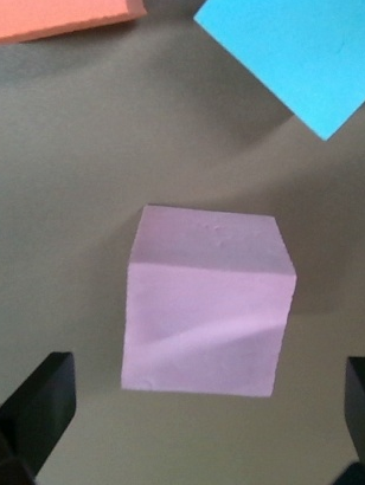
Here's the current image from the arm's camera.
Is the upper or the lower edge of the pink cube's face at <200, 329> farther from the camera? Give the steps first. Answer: Normal (right, down, forward): [-0.04, 0.42, -0.91]
Result: lower
